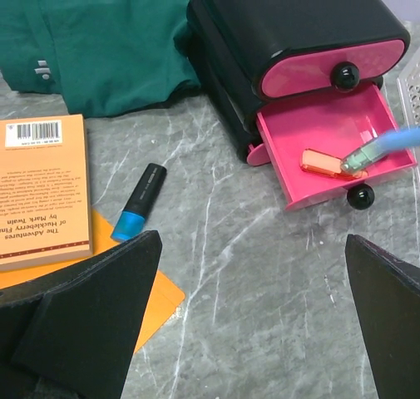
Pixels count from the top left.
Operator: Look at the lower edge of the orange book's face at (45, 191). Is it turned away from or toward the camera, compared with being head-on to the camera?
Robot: toward the camera
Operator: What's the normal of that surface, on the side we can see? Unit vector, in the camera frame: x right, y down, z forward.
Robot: x=0.06, y=-0.43, z=-0.90
